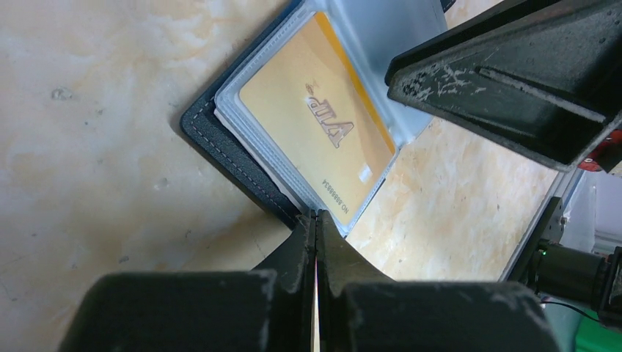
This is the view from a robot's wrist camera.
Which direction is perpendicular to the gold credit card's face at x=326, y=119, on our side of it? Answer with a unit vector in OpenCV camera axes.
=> x=0.61, y=0.13, z=-0.78
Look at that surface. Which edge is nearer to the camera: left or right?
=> Left.
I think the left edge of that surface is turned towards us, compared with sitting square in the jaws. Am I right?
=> Yes.
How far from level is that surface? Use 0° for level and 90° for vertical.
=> 1 deg.
